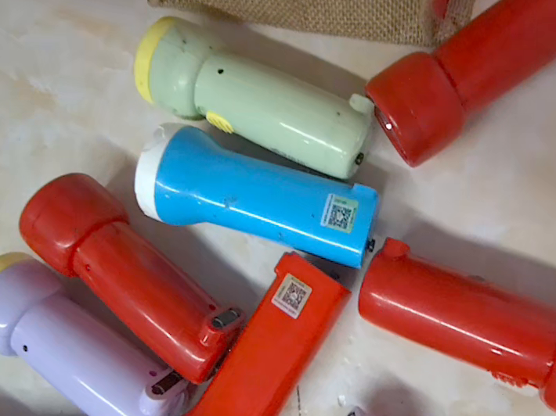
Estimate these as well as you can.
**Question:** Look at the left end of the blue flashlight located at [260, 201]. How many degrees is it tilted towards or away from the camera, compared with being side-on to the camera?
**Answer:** 16 degrees away from the camera.

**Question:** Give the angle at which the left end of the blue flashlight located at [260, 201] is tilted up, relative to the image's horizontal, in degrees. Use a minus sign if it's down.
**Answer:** 18

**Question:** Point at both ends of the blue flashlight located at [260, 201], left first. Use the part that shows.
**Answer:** [138, 161] and [371, 237]

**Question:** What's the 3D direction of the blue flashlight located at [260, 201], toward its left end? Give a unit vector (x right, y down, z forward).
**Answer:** [-0.93, -0.28, 0.24]

